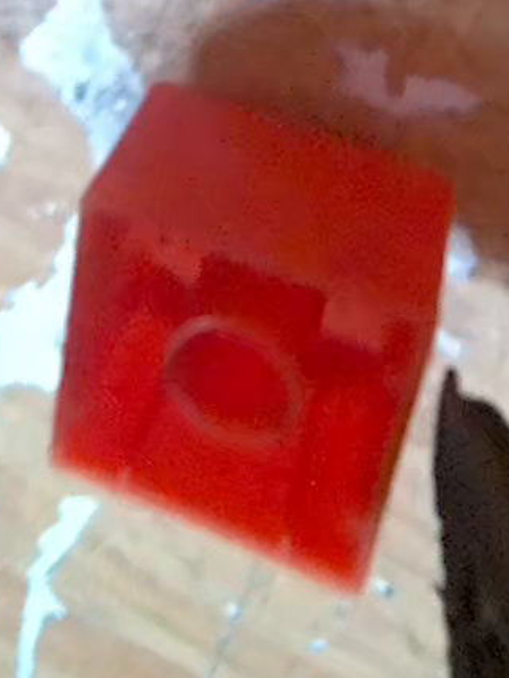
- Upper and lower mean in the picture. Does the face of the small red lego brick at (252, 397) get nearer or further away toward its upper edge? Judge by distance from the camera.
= nearer
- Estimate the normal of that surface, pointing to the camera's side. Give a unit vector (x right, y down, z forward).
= (-0.20, 0.51, -0.84)
